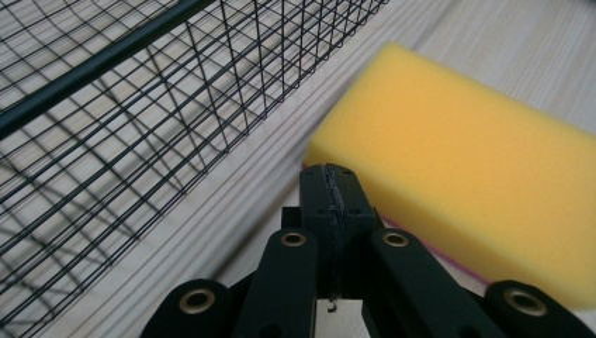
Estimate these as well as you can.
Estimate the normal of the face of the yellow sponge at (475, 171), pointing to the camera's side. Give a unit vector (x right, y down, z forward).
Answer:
[0.02, -0.46, -0.89]
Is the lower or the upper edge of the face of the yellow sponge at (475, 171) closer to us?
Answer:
The lower edge
